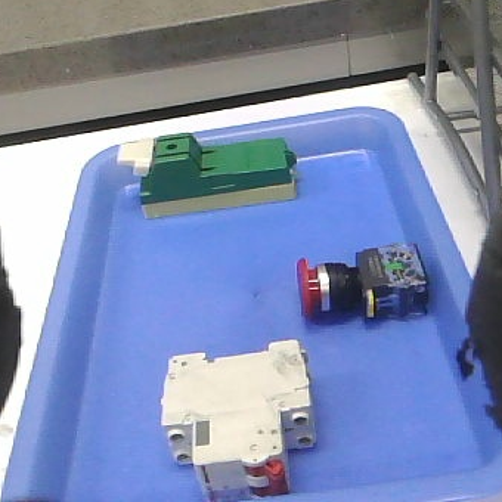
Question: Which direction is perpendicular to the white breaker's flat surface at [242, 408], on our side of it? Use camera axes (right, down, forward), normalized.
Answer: (-0.14, -0.71, -0.68)

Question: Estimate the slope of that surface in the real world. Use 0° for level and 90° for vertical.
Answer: 1 degree

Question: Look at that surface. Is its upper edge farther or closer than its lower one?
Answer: farther

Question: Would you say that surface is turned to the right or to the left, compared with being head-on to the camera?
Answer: left

